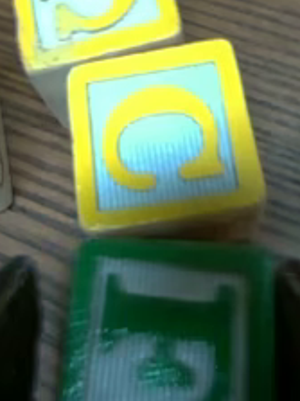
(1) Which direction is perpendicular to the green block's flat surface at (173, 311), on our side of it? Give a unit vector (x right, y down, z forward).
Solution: (-0.09, -0.26, -0.96)
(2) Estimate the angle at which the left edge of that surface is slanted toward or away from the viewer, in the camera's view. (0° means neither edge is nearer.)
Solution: 3° away
